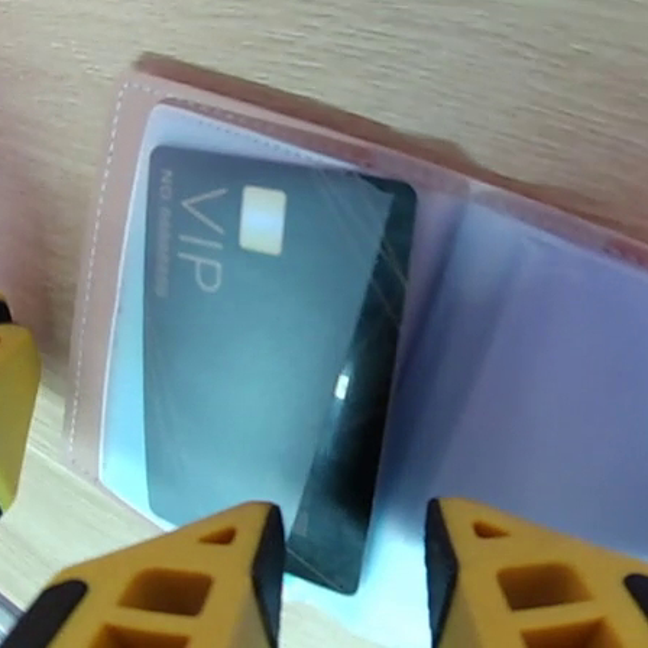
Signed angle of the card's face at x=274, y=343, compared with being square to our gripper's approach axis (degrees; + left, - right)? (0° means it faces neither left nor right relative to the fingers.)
21
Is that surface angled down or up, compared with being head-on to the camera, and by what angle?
21 degrees down
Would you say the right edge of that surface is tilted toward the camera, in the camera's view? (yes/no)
Yes
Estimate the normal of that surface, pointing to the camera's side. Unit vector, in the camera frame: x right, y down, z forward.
x=-0.39, y=0.29, z=-0.88
